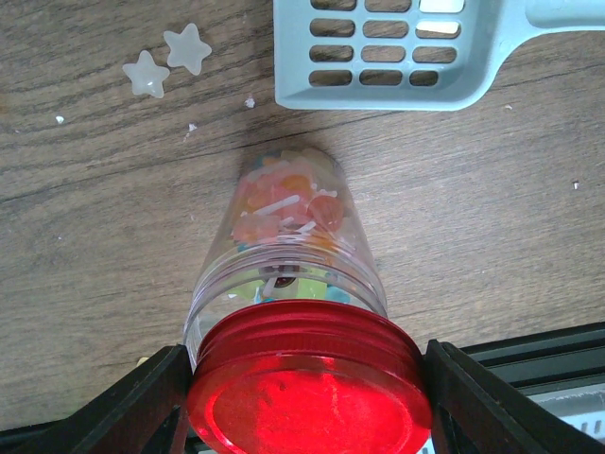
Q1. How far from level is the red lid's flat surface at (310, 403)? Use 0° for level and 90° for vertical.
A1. 4°

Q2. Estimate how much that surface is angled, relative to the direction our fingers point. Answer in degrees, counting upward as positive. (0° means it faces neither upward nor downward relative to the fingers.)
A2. -5

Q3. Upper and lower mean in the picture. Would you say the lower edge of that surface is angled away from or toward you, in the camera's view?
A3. Away from me

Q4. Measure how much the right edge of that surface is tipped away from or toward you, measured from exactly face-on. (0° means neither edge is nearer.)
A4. Toward me by 3°

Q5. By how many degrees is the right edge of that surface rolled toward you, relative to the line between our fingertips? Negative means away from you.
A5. 2

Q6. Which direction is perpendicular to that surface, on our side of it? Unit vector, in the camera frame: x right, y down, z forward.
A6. x=-0.04, y=0.49, z=-0.87

